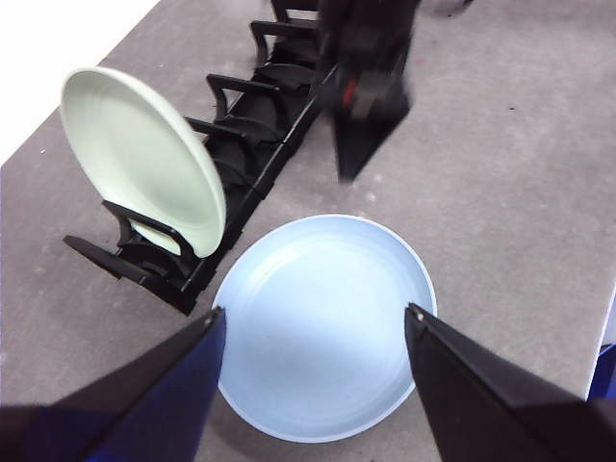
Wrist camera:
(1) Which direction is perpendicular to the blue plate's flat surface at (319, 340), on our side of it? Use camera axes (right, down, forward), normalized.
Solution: x=-0.30, y=-0.48, z=-0.82
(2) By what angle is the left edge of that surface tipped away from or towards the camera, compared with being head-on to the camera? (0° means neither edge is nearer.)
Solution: Away by 17 degrees
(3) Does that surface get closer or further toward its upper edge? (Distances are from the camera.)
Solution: Further
